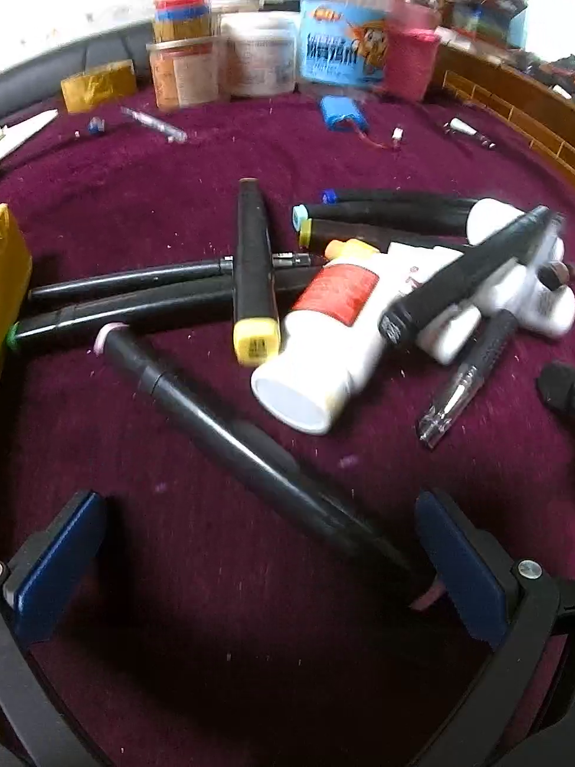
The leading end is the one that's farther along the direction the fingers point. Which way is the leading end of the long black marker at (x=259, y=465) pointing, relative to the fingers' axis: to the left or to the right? left
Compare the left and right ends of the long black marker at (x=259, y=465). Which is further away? left
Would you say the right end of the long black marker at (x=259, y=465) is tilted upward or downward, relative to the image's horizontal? down
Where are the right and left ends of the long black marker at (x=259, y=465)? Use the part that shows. (x=425, y=589) and (x=102, y=329)
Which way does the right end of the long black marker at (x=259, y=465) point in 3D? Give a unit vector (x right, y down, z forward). x=0.79, y=0.58, z=-0.23
